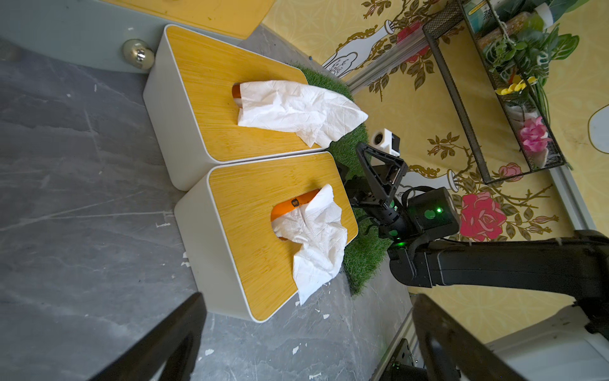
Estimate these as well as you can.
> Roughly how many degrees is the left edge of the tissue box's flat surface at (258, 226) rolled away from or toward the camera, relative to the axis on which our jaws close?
46 degrees toward.
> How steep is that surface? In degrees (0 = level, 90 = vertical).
2 degrees.
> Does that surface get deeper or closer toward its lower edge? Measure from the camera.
Closer.
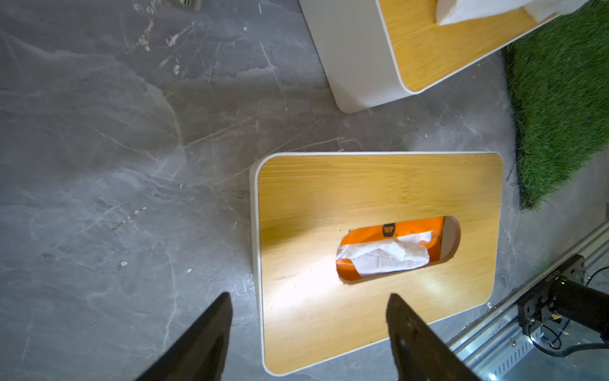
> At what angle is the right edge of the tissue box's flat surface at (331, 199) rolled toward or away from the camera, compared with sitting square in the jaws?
19 degrees away.
